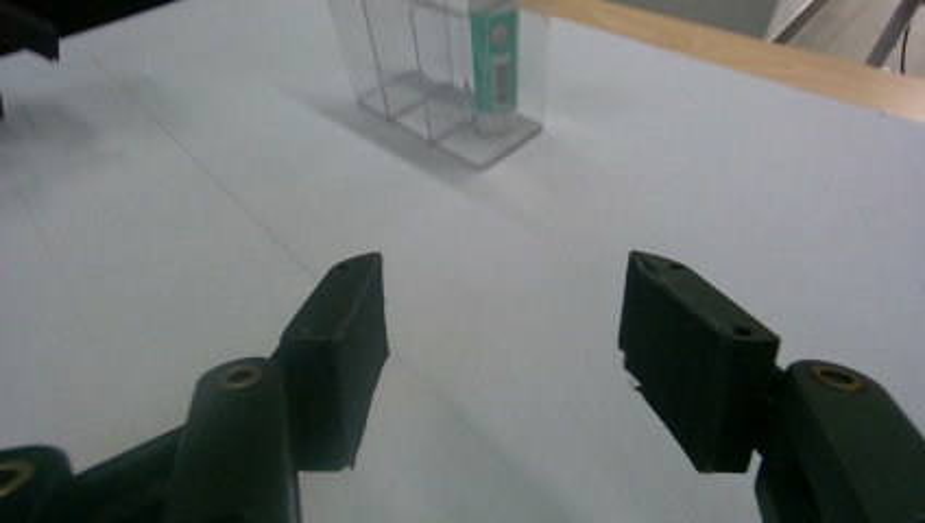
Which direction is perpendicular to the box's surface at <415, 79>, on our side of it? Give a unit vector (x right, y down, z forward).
(-0.68, 0.59, -0.44)
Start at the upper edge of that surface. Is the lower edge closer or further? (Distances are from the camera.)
Further.
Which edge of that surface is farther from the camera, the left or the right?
The left edge.
